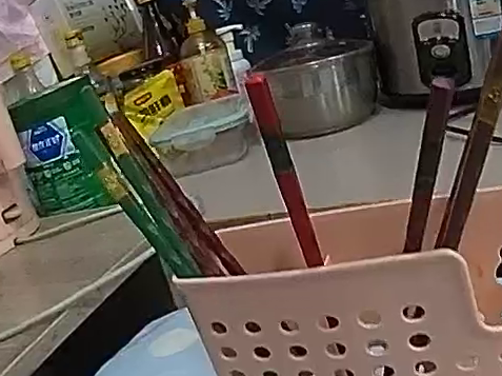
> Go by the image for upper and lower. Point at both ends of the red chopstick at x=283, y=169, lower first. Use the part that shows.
x=316, y=267 and x=252, y=72
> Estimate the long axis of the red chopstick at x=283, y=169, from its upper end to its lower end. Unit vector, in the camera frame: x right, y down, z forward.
[0.30, 0.79, 0.53]
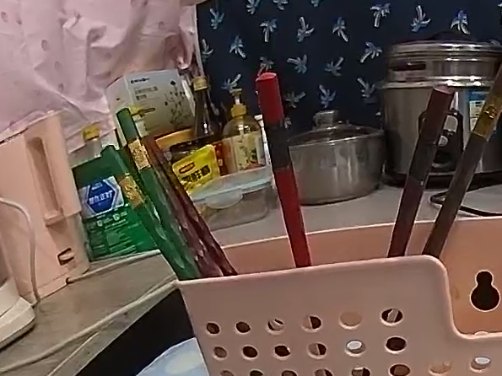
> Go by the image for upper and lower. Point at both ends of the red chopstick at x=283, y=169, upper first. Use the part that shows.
x=266, y=72 and x=304, y=267
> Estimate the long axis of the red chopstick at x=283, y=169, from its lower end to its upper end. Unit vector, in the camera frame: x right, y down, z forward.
[-0.25, -0.89, -0.39]
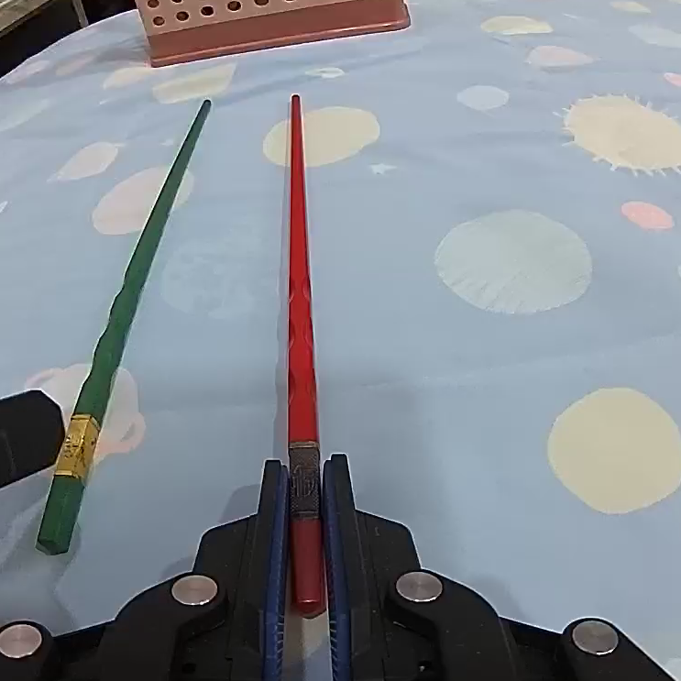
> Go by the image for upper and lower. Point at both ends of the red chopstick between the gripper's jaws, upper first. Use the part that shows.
x=294, y=95 and x=308, y=615
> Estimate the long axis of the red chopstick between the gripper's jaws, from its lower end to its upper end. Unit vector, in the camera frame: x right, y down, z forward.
[-0.07, -0.73, 0.68]
